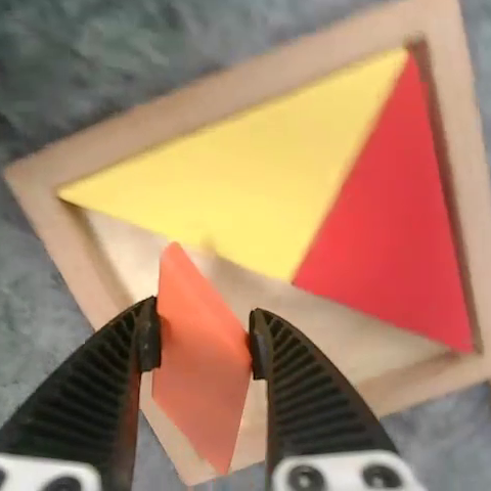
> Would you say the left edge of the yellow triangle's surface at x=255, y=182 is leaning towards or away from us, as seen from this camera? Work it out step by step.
Normal (right, down, forward): [0.17, 0.37, -0.91]
Result: towards
